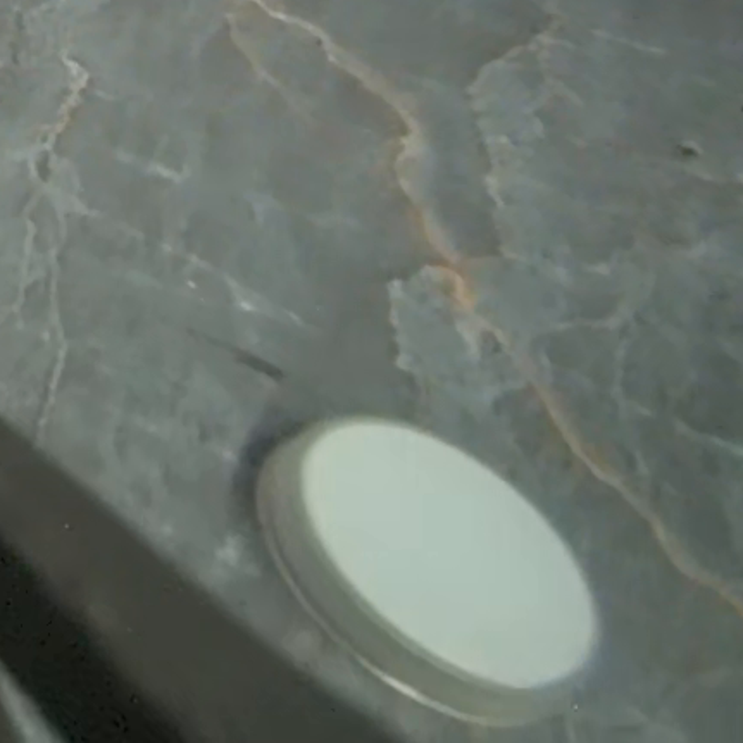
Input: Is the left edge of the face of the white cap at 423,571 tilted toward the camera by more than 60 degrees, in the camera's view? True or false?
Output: False
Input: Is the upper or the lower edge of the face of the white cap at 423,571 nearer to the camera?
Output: The lower edge
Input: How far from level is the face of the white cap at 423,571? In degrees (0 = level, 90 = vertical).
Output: 13 degrees
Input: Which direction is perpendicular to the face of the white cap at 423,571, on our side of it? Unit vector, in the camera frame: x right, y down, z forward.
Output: x=0.56, y=-0.31, z=-0.77
